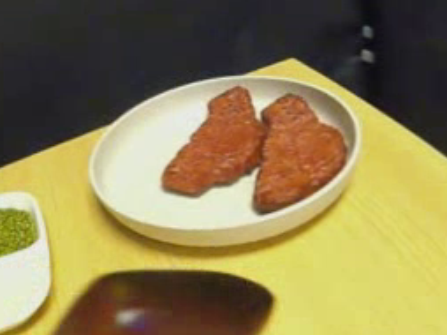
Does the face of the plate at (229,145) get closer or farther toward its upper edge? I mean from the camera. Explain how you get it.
Normal (right, down, forward): [-0.27, -0.72, -0.64]
Result: Farther

